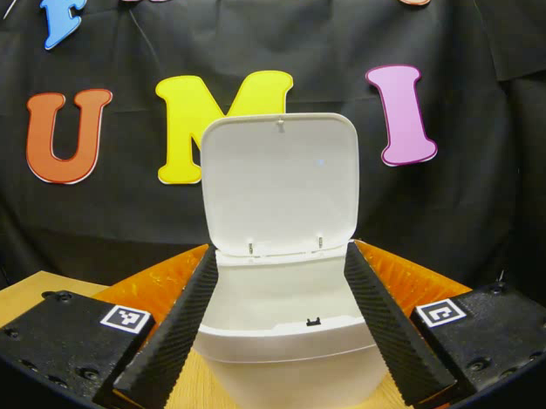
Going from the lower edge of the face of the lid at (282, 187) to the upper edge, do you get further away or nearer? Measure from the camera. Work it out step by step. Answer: Normal (right, down, forward): (0.02, 0.32, -0.95)
Result: Nearer
